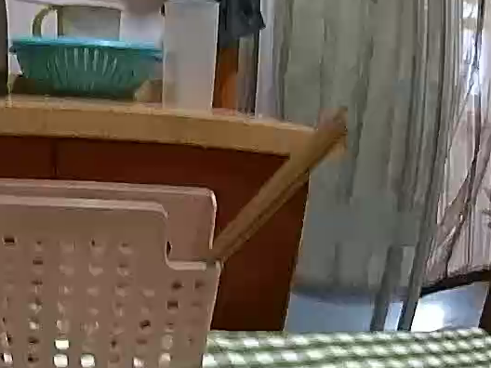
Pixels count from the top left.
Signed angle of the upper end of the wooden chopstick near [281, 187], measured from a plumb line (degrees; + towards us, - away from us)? 12
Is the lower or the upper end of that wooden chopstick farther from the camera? lower
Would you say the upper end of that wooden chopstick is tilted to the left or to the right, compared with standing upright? right
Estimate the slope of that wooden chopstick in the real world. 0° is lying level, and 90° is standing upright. 54°
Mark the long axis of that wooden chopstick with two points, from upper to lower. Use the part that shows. [347, 114] and [211, 259]
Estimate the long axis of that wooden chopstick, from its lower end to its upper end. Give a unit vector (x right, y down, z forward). (0.65, -0.70, -0.31)
